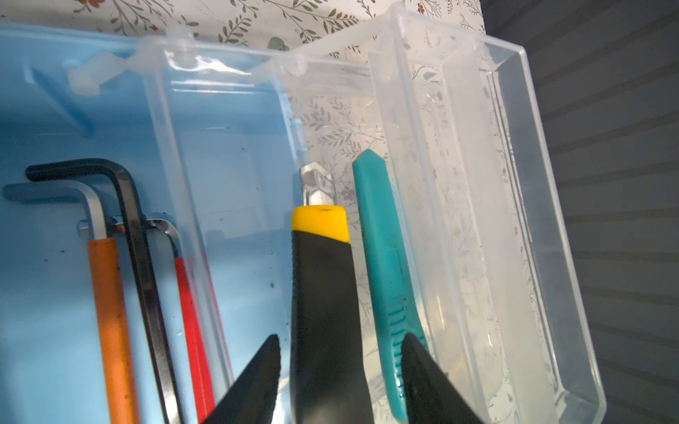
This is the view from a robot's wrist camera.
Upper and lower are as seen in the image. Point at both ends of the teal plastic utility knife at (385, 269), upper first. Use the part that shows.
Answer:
(370, 149) and (405, 420)
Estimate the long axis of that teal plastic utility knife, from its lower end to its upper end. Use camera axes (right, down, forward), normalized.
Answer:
(-0.12, -0.99, 0.12)
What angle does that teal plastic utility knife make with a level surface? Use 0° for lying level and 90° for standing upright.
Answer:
2°
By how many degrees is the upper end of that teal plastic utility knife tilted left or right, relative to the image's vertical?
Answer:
left by 7°
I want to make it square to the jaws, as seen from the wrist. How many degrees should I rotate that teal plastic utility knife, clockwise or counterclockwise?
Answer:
turn it clockwise by 8°
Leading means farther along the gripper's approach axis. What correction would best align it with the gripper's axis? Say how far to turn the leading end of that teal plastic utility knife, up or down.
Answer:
turn it down by 56°
